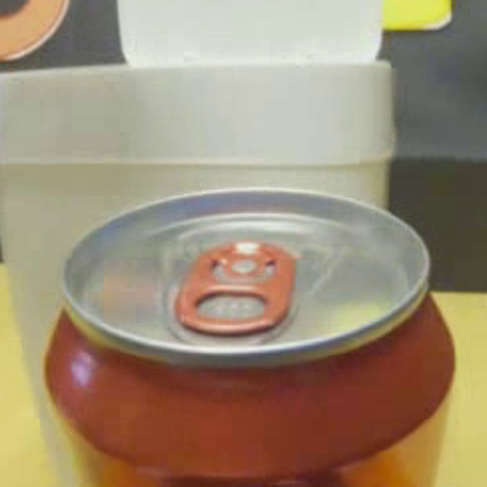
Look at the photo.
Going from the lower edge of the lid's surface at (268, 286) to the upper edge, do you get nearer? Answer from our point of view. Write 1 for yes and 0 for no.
0
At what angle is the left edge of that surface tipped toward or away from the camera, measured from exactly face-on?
away from the camera by 4 deg
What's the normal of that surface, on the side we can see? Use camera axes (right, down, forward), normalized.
(-0.06, -0.85, -0.52)
